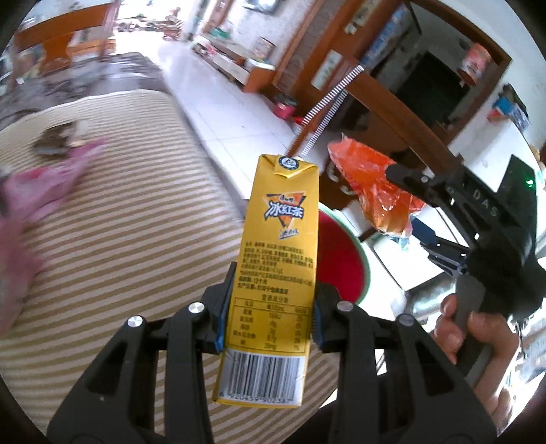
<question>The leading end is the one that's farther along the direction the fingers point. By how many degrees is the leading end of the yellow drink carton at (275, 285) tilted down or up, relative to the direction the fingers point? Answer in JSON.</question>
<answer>{"direction": "up", "degrees": 47}</answer>
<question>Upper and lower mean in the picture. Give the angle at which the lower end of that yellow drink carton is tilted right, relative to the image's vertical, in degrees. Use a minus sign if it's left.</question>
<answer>-7</answer>
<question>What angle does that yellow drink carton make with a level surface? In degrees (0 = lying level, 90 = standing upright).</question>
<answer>11 degrees</answer>
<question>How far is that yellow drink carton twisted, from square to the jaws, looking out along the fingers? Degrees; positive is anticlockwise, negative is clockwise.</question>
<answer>-10</answer>
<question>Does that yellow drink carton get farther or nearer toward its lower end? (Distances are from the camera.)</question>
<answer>nearer</answer>
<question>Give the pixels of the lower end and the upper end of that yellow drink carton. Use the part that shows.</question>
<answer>(256, 410) and (290, 156)</answer>
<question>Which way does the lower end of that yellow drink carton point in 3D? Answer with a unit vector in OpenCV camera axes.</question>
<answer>(-0.12, 0.89, -0.44)</answer>
